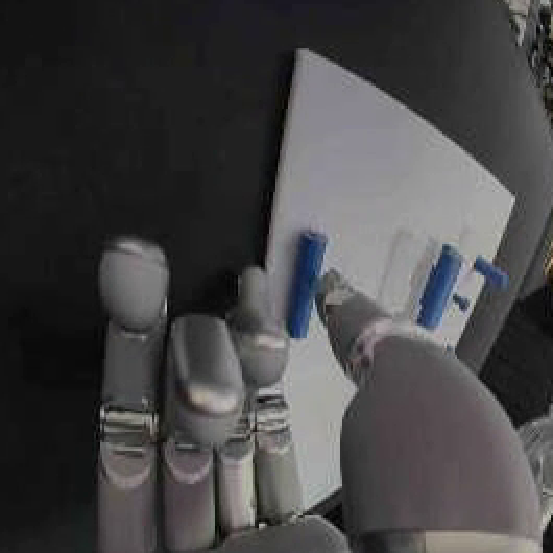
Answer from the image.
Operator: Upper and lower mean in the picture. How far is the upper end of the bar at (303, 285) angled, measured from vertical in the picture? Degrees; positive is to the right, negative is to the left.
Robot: 11
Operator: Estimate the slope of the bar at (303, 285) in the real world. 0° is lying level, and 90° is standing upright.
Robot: 1 degree.
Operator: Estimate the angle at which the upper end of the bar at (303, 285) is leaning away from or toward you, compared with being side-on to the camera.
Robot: 24 degrees toward.
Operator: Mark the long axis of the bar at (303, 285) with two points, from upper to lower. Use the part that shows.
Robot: (314, 231) and (293, 339)
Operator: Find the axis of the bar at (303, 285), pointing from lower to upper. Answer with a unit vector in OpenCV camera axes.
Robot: [0.17, -0.90, -0.39]
